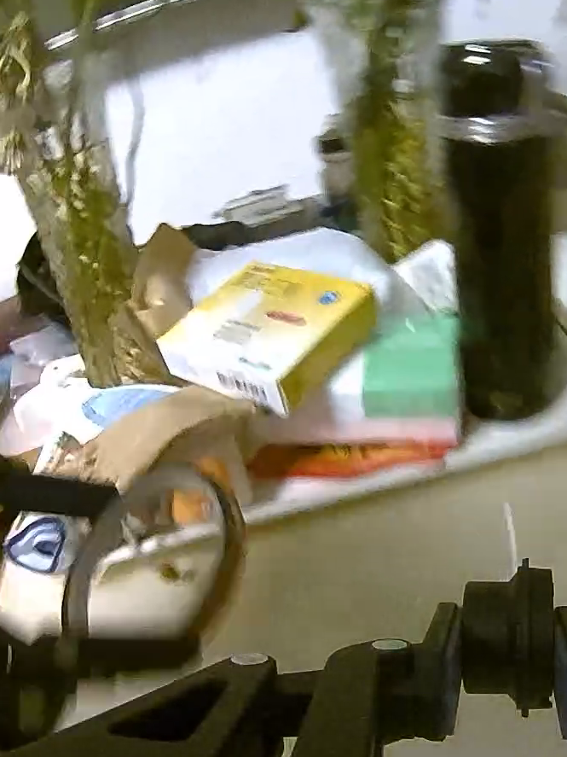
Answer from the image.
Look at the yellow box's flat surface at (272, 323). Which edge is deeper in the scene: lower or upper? the upper edge
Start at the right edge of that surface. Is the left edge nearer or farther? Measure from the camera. farther
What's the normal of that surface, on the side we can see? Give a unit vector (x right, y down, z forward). (-0.27, -0.74, -0.62)
